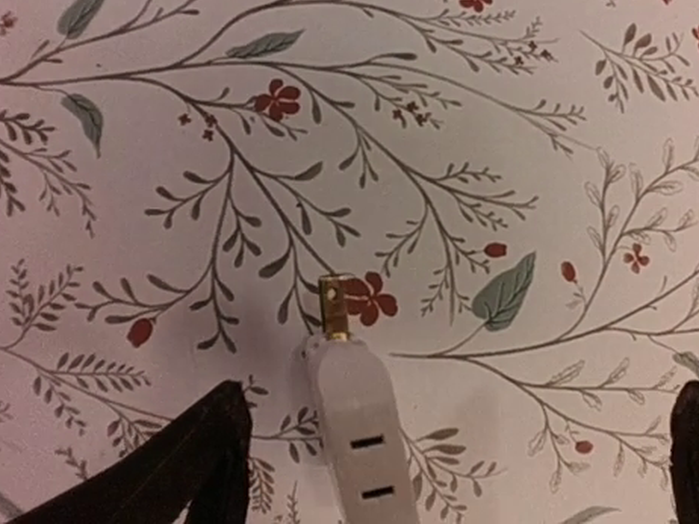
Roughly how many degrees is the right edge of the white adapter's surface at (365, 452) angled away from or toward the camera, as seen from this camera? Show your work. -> Normal (right, down, forward): (0.06, -0.04, -1.00)
Result: 6 degrees away
